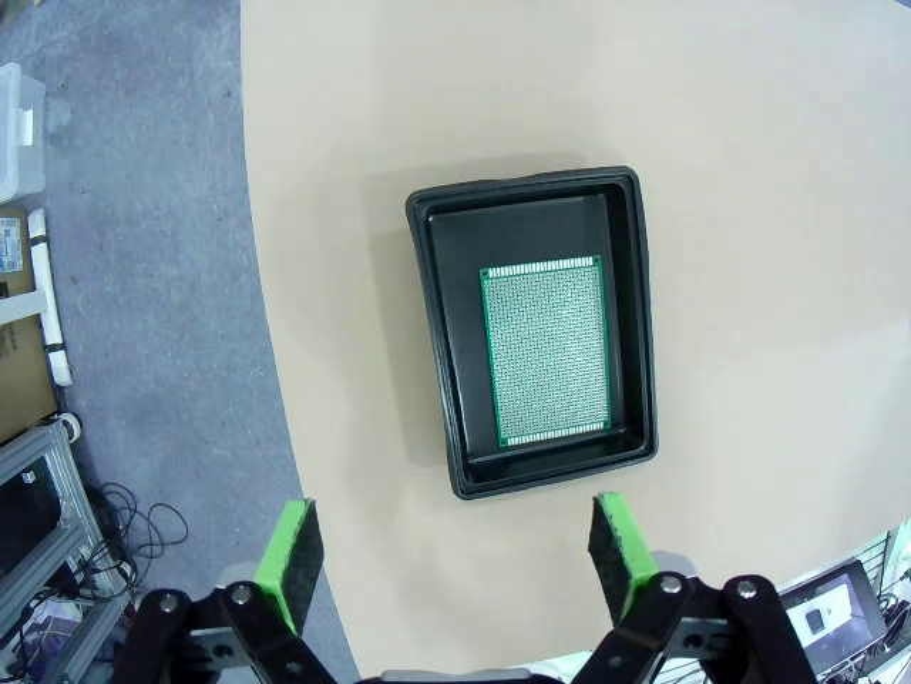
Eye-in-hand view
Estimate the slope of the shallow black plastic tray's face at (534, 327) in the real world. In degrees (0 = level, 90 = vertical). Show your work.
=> Normal (right, down, forward): [0.10, 0.21, -0.97]
Up: [0.09, 0.21, -0.97]
Result: 0 degrees
